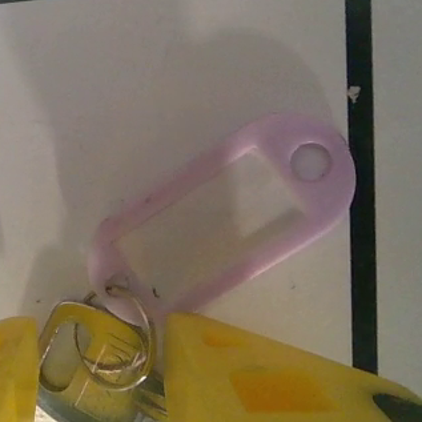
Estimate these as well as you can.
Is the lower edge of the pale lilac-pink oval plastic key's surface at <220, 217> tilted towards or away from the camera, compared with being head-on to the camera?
Away.
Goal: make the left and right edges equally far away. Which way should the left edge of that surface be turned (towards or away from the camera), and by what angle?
Turn it towards the camera by 1°.
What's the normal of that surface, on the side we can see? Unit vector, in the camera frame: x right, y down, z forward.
(-0.03, 0.16, -0.99)
